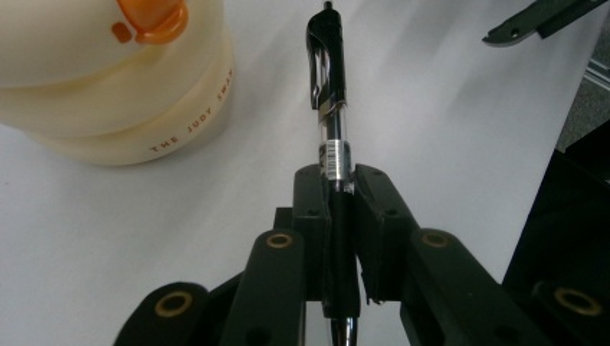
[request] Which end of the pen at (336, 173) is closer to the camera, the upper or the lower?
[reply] lower
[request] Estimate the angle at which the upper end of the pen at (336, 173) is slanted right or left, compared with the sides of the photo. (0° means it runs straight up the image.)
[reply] 4° left
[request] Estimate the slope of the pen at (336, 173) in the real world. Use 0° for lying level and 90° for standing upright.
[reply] 5°
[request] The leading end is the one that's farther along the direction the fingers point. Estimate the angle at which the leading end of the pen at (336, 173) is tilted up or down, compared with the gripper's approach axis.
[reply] 51° up
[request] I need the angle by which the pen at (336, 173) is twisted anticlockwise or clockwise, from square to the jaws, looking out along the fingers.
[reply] 2° anticlockwise
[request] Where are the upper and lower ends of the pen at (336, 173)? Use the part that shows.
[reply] (324, 2) and (347, 345)
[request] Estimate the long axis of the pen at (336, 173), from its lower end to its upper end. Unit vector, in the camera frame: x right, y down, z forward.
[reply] (-0.02, -0.93, 0.37)
